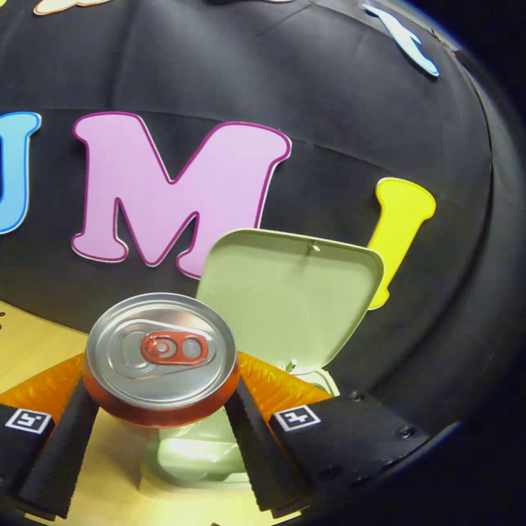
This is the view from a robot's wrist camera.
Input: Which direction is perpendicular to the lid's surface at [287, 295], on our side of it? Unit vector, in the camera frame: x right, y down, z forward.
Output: x=0.13, y=0.38, z=-0.92
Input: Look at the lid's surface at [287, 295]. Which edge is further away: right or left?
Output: Right.
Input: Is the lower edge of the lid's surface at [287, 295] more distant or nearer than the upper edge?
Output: More distant.
